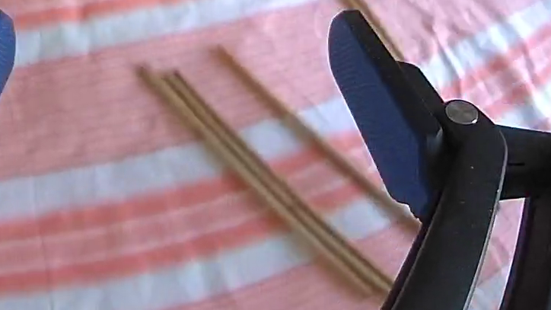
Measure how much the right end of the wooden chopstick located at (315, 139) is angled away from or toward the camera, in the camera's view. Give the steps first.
Ends: right (416, 225); left (216, 47)
Axis, left to right (right, down, forward): (0.72, 0.70, 0.02)
Result: 3° away from the camera
